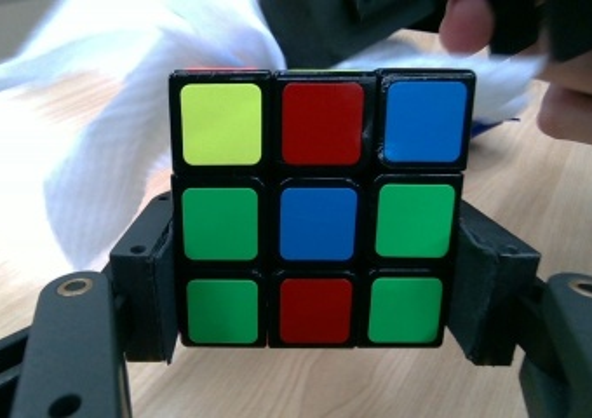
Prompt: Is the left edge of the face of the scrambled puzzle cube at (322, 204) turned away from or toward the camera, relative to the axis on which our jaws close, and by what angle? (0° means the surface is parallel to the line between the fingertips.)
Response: Away by 2 deg

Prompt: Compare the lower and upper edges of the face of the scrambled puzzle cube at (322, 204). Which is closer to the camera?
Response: Upper

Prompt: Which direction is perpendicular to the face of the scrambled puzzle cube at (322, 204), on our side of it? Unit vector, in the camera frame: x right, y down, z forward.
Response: x=0.05, y=0.21, z=-0.98

